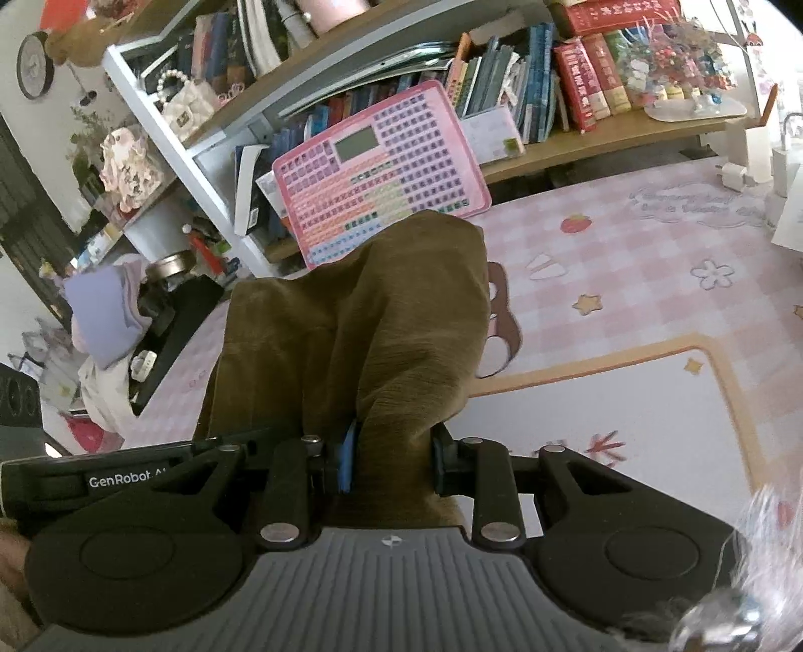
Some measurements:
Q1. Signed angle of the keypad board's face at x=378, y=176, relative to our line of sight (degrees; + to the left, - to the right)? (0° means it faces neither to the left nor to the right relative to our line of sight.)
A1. 18

